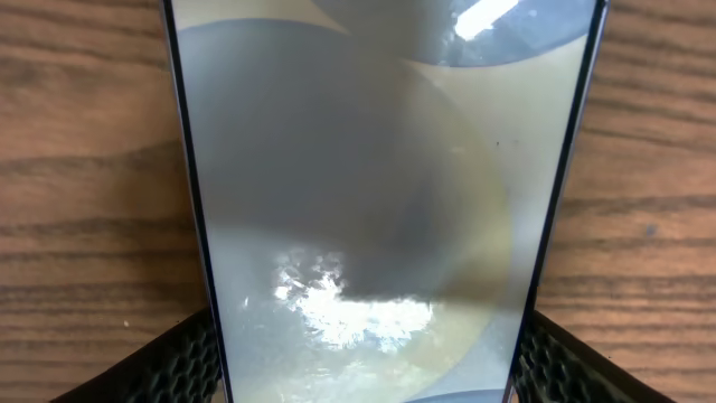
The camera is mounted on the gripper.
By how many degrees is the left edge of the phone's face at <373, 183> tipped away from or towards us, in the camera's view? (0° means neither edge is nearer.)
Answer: 3° towards us
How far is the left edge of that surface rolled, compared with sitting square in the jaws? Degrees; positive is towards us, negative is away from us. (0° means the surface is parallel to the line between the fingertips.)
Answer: 1
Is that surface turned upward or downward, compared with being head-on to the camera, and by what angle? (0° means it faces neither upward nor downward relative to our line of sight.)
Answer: 16° downward
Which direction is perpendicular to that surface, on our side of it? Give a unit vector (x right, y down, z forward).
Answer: (0.01, 0.33, -0.95)
